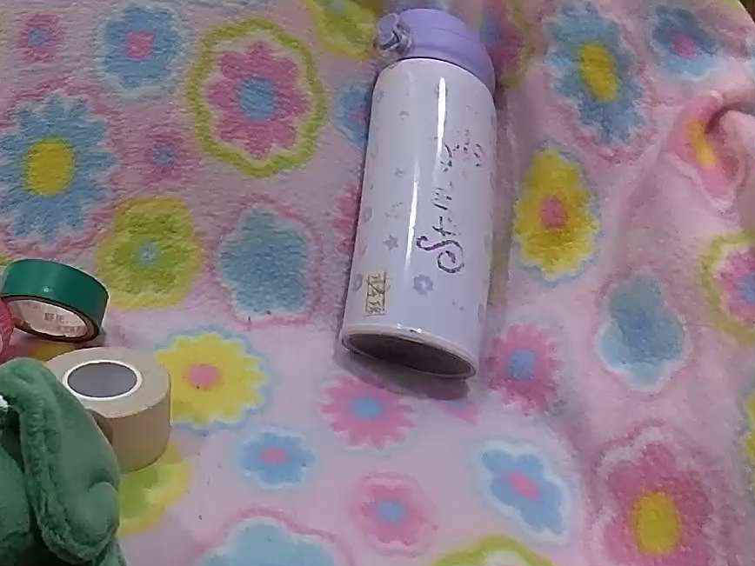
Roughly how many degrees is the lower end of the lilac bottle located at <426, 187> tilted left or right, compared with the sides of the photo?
Left by 3 deg.

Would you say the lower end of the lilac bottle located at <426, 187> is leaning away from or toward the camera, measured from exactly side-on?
Toward.

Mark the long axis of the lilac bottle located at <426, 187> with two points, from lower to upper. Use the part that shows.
<406, 369> and <427, 8>

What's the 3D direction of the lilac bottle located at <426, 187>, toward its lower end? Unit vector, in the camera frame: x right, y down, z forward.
(-0.15, 0.92, -0.35)

